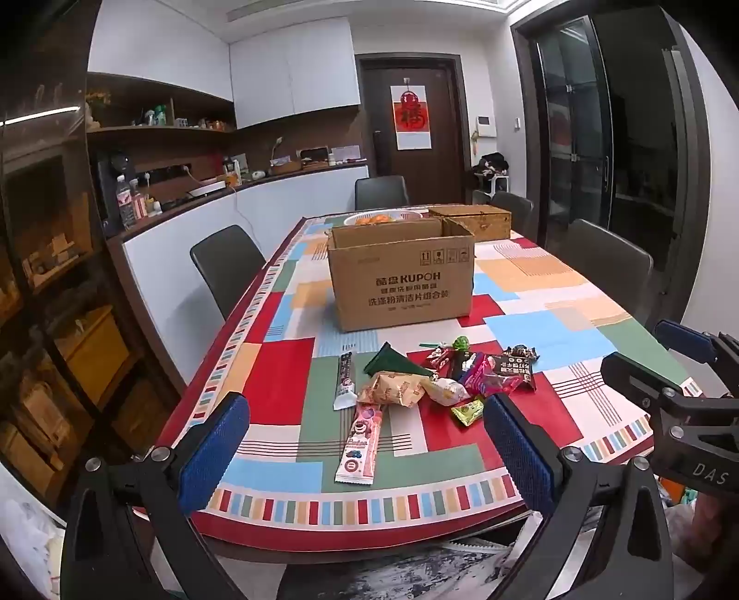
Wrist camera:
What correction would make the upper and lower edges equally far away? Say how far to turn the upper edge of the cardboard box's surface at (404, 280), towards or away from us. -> turn it 25° away from us
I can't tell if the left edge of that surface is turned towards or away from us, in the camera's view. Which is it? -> towards us
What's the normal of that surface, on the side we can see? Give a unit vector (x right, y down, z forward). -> [0.08, 0.48, -0.87]
